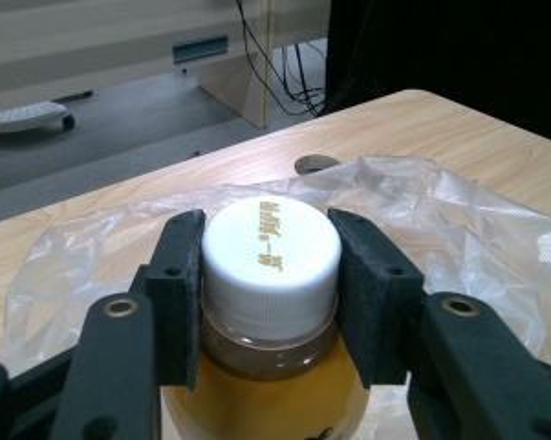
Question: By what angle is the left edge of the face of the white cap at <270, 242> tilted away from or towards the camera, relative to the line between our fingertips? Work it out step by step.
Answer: Normal (right, down, forward): [0.06, -0.79, -0.62]
Line between the fingertips: [0.99, 0.00, 0.13]
Result: away from the camera by 1°

